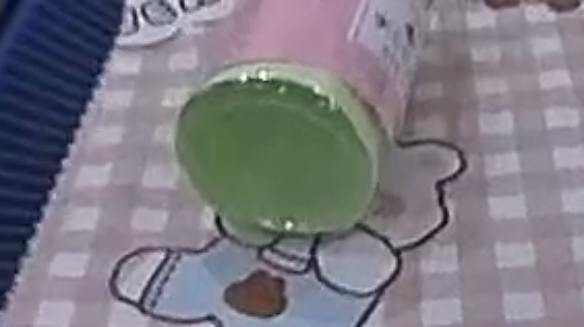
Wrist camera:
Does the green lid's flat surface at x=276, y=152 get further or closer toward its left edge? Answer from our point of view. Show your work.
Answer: Normal (right, down, forward): (-0.19, 0.60, -0.78)
Result: further
